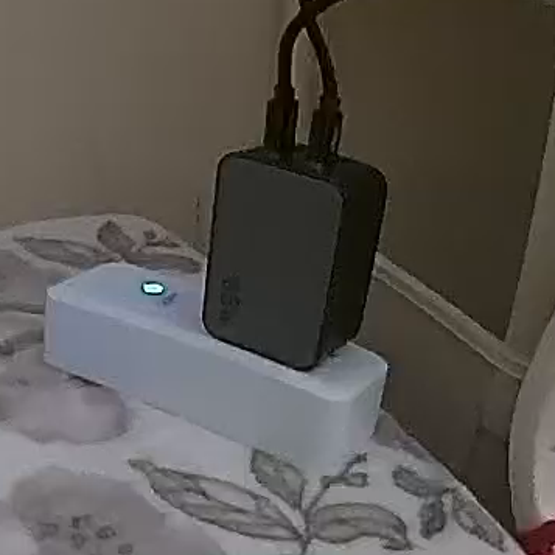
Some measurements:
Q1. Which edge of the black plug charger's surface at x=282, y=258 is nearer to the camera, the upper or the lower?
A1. the upper edge

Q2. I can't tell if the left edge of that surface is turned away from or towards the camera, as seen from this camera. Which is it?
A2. away from the camera

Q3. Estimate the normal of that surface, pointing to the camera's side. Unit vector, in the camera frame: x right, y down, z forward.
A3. x=-0.37, y=0.28, z=-0.88

